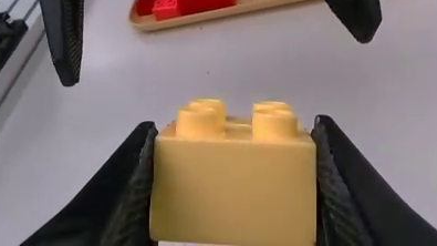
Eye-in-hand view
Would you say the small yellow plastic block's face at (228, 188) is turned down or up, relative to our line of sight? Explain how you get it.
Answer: Normal (right, down, forward): [-0.06, 0.15, -0.99]
Result: Down.
